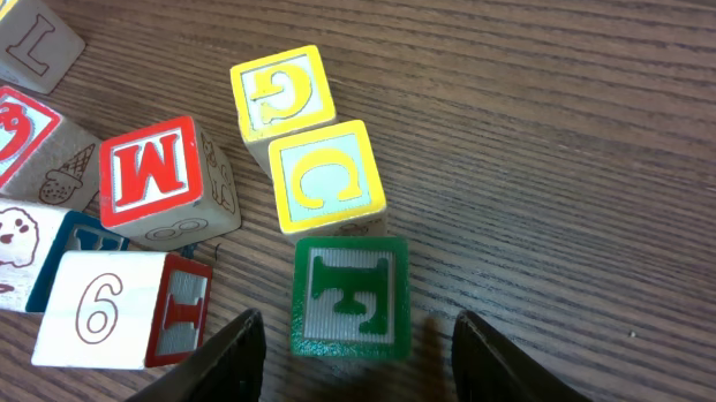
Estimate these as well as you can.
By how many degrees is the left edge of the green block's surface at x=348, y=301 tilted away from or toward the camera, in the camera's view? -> 5° away from the camera.
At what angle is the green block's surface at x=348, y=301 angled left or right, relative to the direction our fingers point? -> 5° left.
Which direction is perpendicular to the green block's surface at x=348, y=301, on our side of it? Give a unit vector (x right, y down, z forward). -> (-0.06, -0.33, -0.94)
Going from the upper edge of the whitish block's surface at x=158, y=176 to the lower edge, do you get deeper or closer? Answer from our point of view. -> Closer.
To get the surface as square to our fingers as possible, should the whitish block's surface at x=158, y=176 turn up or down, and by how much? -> Turn it 44° down.
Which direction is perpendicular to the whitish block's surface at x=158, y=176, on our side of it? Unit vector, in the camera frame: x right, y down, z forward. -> (-0.05, -0.32, -0.95)
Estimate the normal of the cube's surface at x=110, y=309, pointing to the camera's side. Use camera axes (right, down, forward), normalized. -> (-0.06, -0.33, -0.94)
